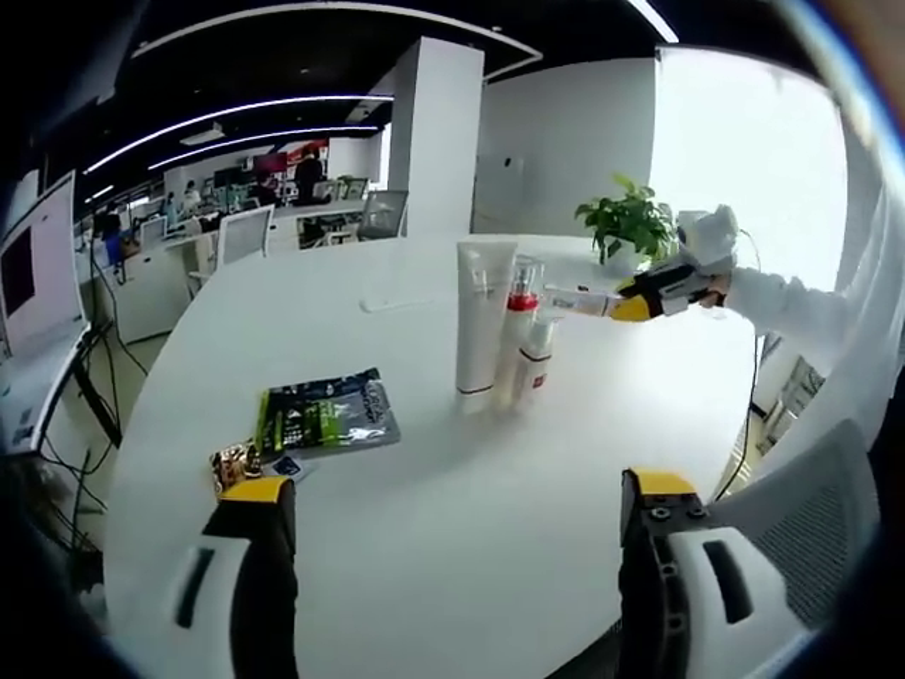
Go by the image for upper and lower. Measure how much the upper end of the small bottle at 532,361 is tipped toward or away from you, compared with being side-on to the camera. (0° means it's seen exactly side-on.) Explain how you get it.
Ends: upper 545,316; lower 517,406
Axis, lower to upper (right, down, forward): (0.15, -0.89, -0.43)
Result: toward me by 27 deg
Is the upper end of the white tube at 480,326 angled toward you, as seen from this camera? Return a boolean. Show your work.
Ends: upper 488,240; lower 471,412
Axis, lower to upper (right, down, forward): (0.05, -0.88, -0.47)
Result: true
